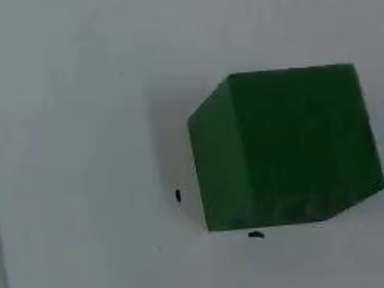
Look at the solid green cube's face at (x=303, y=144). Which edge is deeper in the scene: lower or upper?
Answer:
Upper
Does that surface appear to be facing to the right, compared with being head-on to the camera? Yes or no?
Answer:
Yes
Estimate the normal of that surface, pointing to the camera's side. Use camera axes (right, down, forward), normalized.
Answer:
(0.22, -0.34, -0.91)
